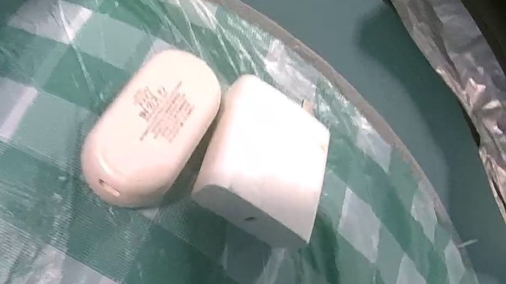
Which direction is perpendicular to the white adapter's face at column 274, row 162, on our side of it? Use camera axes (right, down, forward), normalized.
(0.50, -0.35, -0.79)
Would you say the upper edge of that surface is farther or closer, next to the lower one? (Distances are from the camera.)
farther
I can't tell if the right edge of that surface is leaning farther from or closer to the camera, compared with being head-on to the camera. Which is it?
farther
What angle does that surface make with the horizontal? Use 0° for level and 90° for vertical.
1°
